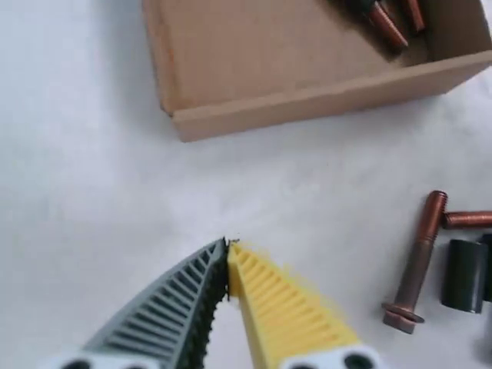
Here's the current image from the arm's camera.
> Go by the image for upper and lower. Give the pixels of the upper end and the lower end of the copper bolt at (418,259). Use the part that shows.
(440,191) and (397,328)
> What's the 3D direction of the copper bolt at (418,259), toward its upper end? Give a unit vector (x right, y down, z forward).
x=0.42, y=-0.87, z=0.26
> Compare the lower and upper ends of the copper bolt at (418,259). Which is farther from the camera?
Upper
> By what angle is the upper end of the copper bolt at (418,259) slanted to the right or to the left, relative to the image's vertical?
Right by 17°
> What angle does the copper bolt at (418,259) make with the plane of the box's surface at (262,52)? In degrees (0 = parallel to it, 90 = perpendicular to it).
4°
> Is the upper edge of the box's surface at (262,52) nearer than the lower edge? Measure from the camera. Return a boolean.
False
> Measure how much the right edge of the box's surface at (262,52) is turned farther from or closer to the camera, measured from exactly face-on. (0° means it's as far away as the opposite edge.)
Farther by 7°
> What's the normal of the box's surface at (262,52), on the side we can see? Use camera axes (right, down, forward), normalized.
x=0.06, y=-0.18, z=-0.98
